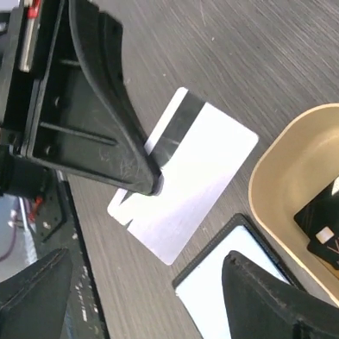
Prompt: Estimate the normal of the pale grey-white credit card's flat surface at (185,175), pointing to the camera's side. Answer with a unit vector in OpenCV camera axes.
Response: x=-0.43, y=-0.08, z=-0.90

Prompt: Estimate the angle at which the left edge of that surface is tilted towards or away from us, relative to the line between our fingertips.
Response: away from us by 29°

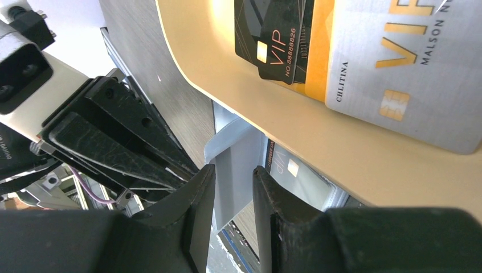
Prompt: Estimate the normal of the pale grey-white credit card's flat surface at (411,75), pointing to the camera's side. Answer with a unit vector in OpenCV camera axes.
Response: x=-0.75, y=0.43, z=-0.50

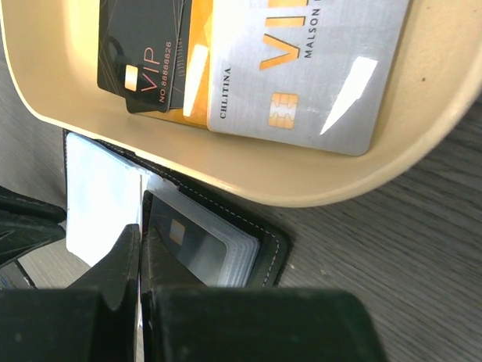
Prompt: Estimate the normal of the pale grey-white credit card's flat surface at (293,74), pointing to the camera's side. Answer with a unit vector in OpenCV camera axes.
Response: x=-0.50, y=0.28, z=-0.82

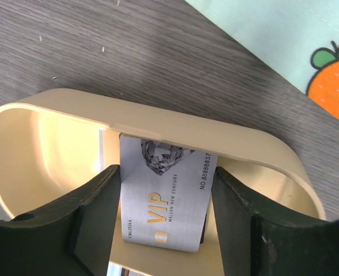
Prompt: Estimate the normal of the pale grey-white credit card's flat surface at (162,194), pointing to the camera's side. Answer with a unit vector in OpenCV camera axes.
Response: x=-0.11, y=0.46, z=-0.88

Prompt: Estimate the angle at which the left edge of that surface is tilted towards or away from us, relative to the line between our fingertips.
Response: away from us by 6°

